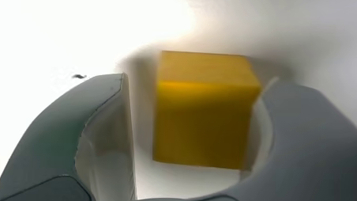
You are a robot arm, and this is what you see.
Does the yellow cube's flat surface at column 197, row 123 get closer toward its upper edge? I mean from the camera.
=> Yes
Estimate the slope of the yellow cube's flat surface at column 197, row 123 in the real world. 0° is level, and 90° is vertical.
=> 4°
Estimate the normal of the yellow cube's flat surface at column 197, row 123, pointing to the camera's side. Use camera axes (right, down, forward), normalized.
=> (-0.02, 0.40, -0.92)
